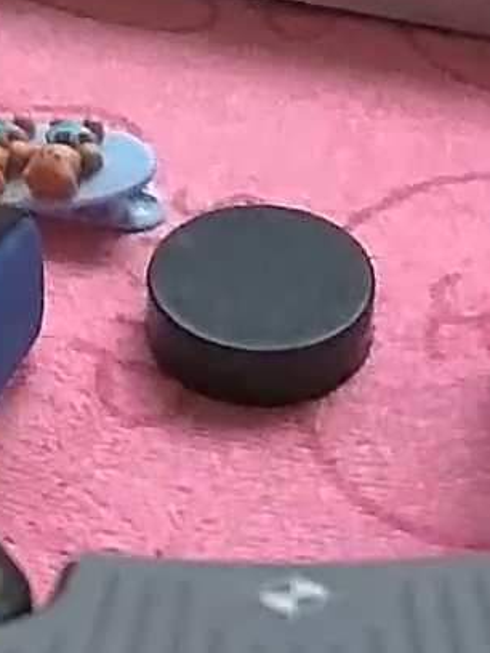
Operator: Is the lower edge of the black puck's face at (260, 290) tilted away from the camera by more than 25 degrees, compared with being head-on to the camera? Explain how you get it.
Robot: Normal (right, down, forward): [0.03, -0.69, -0.72]
Result: No
